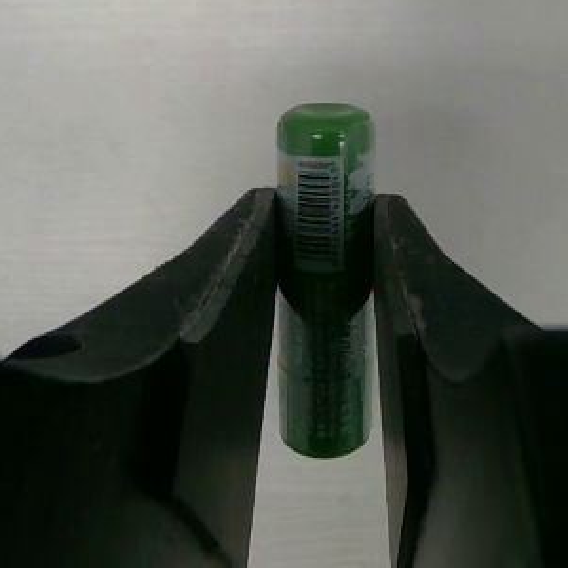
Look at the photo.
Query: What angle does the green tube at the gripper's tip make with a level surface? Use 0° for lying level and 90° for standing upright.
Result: 5°
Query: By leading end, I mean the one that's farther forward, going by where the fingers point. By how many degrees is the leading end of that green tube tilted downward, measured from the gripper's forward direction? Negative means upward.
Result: -52
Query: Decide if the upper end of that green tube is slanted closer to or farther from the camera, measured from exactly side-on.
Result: closer to the camera
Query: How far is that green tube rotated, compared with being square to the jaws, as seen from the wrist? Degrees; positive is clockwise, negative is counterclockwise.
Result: 1
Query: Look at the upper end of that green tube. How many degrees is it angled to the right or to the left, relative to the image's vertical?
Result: 0°
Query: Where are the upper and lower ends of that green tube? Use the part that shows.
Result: column 327, row 103 and column 325, row 456
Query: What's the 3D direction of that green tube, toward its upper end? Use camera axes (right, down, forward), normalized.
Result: [-0.02, -0.91, -0.41]
